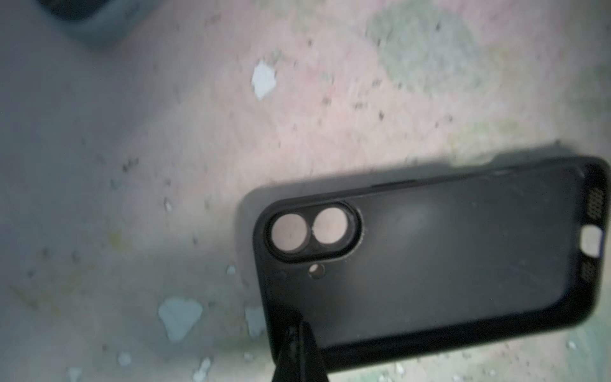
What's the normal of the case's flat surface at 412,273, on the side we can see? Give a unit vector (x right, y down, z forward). x=0.10, y=0.08, z=-0.99
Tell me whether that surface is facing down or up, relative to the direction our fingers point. Up.
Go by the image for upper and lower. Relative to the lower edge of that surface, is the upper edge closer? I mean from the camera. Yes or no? Yes.
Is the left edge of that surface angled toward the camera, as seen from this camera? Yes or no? Yes.
